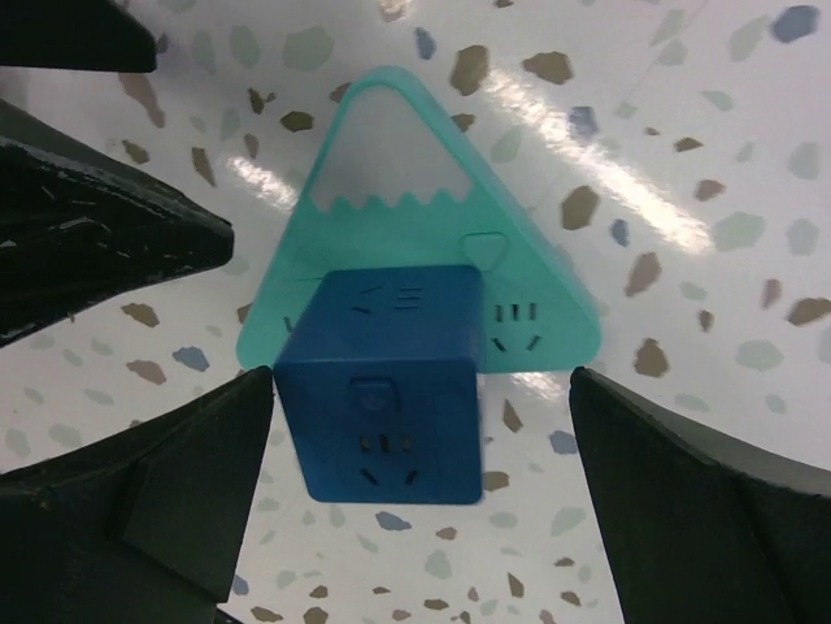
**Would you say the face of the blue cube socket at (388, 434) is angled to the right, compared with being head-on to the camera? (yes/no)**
No

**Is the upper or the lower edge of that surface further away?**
The lower edge

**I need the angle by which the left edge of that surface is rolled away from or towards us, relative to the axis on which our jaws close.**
Away from us by 5 degrees

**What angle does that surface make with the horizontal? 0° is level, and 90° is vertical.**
11 degrees

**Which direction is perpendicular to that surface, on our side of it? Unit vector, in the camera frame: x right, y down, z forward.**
(-0.11, 0.48, -0.87)

